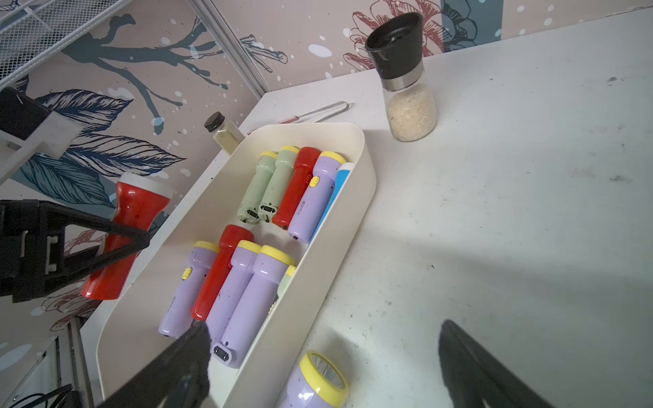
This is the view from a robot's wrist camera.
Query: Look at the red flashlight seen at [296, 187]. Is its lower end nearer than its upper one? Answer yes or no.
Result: Yes.
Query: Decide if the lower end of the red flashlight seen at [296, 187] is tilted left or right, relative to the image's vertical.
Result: Left.
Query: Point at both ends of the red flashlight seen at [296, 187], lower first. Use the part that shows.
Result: [280, 228] and [312, 147]
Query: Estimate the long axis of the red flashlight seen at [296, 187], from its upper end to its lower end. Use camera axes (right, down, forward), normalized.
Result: x=-0.32, y=0.88, z=-0.36
